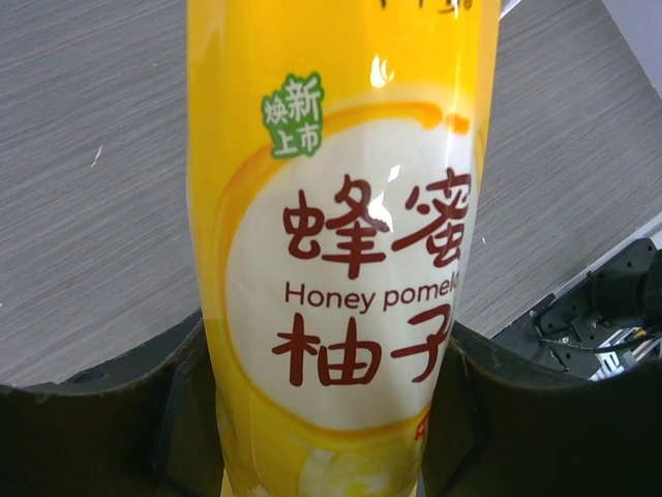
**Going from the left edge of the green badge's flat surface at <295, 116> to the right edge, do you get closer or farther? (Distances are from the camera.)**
closer

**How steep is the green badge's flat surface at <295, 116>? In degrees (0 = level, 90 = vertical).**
32 deg

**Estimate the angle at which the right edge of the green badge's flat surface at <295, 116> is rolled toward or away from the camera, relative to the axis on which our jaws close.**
11 deg toward

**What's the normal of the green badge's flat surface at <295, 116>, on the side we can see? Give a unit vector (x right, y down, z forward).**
(-0.18, 0.27, -0.95)

